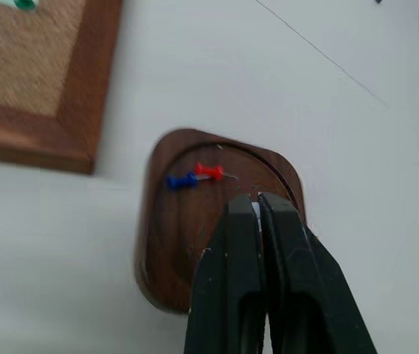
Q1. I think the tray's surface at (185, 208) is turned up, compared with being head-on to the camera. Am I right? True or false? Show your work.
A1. Normal (right, down, forward): (0.45, -0.36, -0.81)
Result: true

